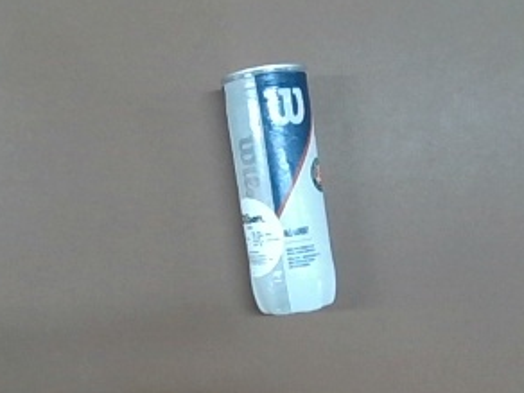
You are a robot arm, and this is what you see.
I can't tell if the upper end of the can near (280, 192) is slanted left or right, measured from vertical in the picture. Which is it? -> Left
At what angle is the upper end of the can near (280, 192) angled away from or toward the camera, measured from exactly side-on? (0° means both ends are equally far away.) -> 1 degree toward
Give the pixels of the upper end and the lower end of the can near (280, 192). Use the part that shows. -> (262, 66) and (298, 313)
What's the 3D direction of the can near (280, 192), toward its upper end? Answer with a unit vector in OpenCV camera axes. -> x=-0.15, y=-0.99, z=-0.02
